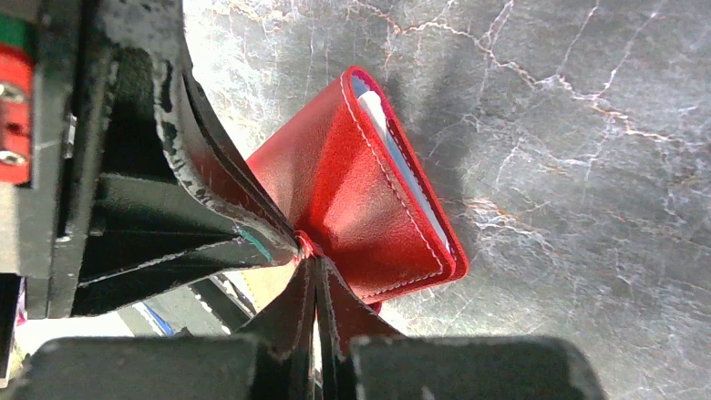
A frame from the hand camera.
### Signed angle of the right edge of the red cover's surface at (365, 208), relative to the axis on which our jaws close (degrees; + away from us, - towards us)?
-36

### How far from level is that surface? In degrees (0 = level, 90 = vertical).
3 degrees

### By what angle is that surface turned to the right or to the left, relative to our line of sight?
32 degrees left

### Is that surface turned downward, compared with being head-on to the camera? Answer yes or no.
yes

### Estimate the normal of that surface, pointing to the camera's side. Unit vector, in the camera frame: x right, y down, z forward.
x=-0.52, y=0.28, z=-0.80

